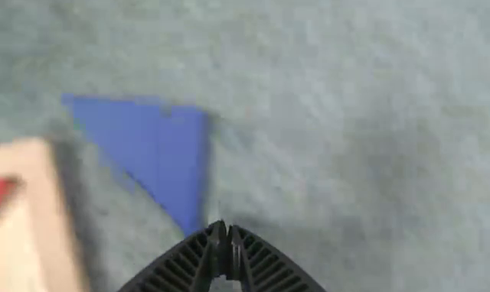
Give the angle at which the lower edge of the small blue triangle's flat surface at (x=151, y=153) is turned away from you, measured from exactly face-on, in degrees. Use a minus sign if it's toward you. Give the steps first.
Normal (right, down, forward): x=0.20, y=-0.12, z=-0.97
Result: -6
